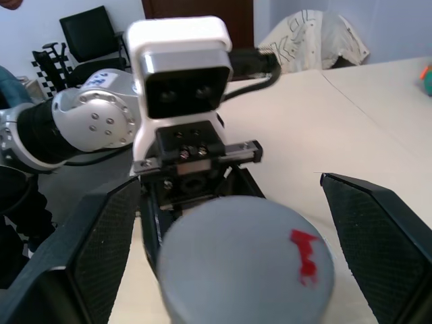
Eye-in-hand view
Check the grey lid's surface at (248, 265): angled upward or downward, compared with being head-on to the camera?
upward
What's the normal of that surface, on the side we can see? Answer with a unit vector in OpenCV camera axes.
(-0.04, -0.77, -0.64)
